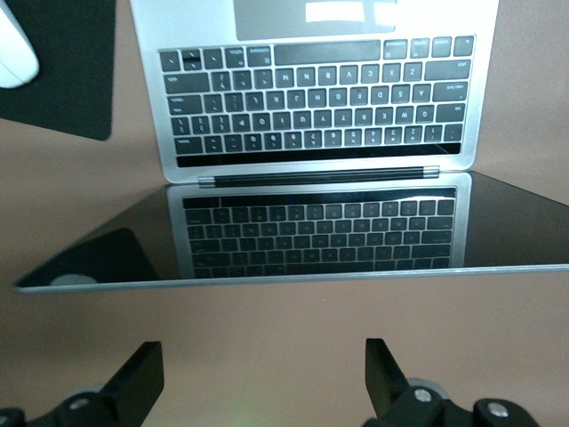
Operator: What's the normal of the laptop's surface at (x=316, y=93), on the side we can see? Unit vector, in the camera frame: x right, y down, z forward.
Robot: (-0.01, 0.36, -0.93)
